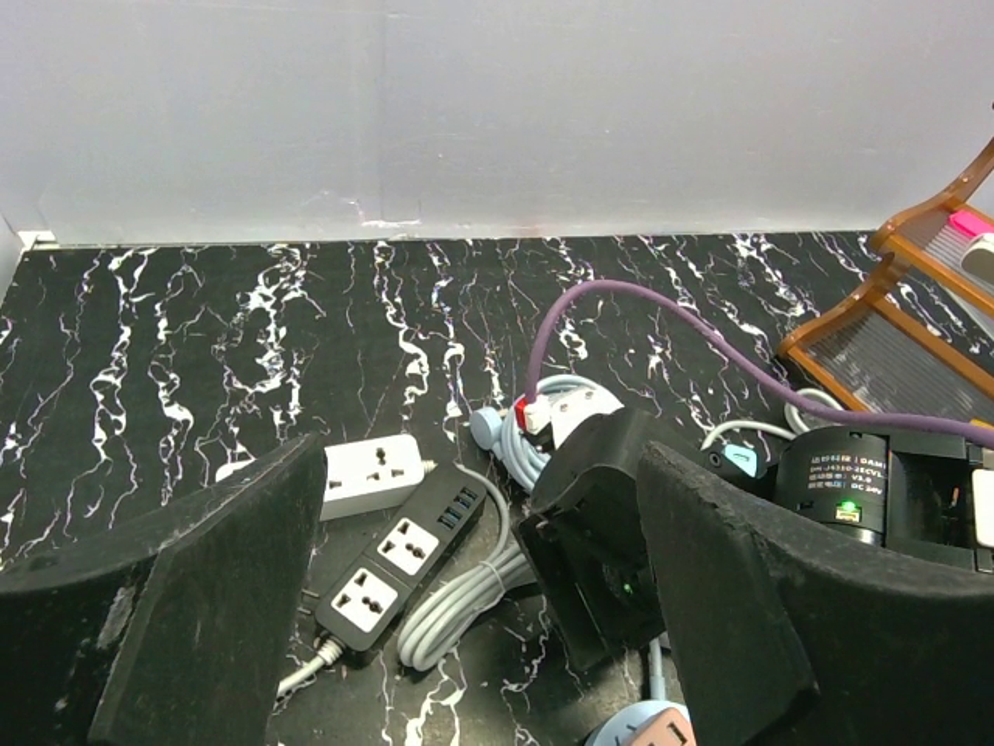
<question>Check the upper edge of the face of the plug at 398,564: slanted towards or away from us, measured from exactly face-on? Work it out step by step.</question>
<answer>Normal (right, down, forward): (0.13, -0.65, -0.75)
Result: Away from us</answer>
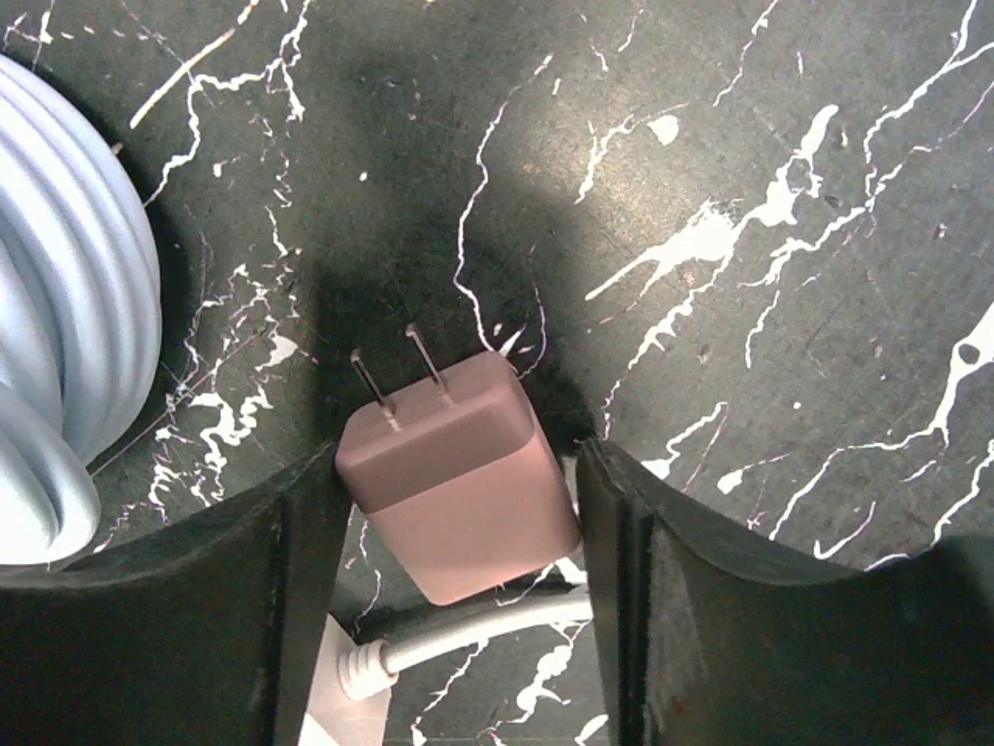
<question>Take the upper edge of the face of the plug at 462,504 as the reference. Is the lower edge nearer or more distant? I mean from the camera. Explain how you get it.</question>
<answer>Normal (right, down, forward): (0.03, 0.40, -0.92)
Result: More distant</answer>
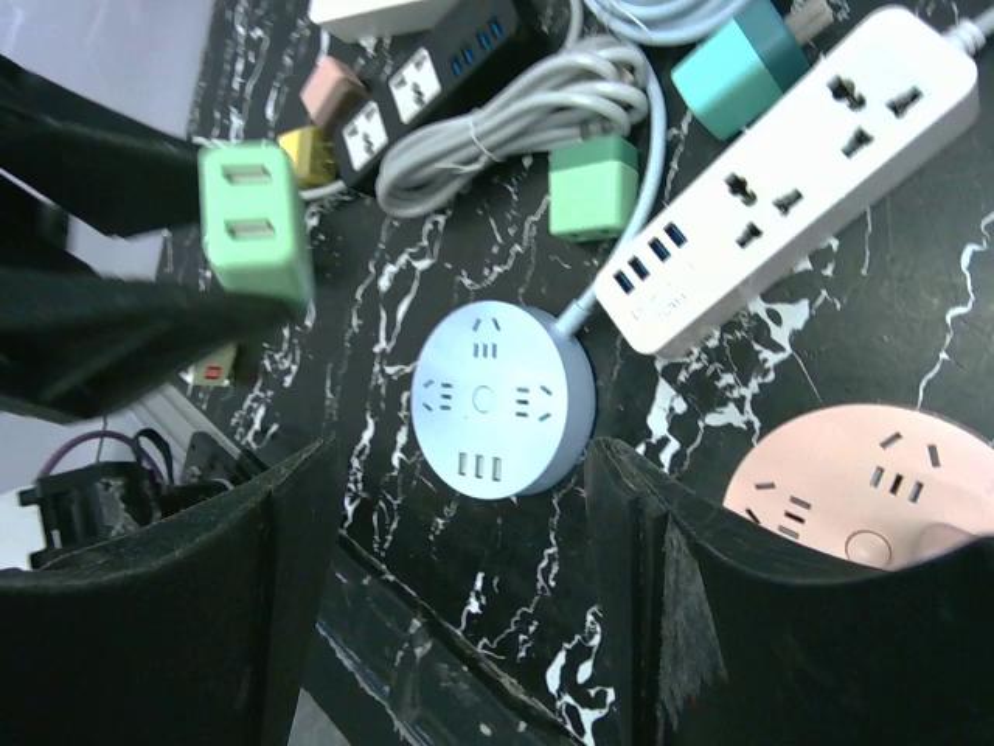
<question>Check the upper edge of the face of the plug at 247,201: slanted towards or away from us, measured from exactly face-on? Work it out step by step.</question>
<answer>Normal (right, down, forward): (0.17, -0.26, -0.95)
Result: Away from us</answer>
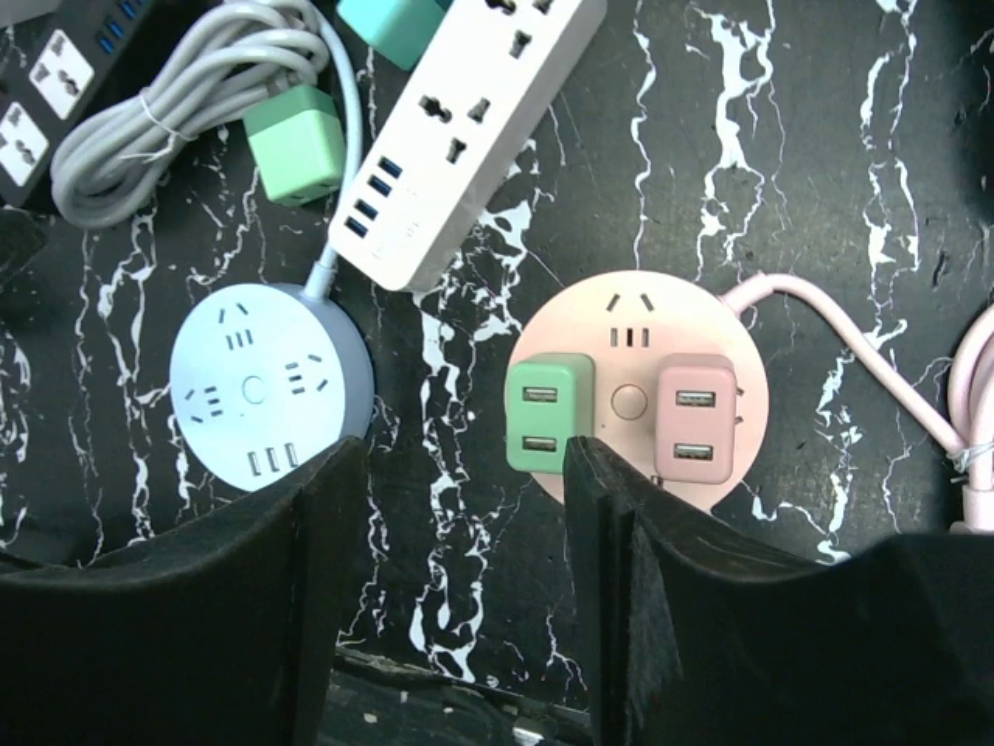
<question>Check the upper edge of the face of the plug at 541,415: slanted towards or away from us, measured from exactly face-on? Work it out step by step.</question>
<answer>Normal (right, down, forward): (-0.31, 0.10, -0.94)
Result: Towards us</answer>
